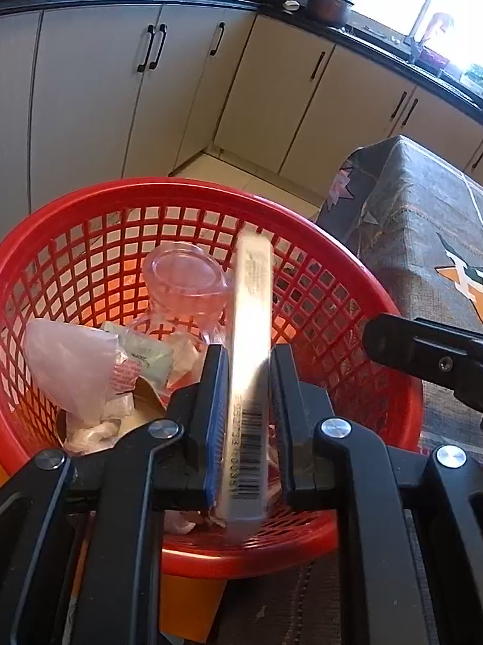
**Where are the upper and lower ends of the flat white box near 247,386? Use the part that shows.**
255,225 and 239,545

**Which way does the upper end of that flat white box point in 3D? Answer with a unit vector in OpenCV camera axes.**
[0.06, -0.93, 0.36]

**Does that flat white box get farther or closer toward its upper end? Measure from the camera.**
farther

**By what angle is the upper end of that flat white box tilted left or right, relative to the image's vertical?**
right by 3°

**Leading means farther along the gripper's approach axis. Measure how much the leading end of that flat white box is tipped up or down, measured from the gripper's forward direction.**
up by 43°

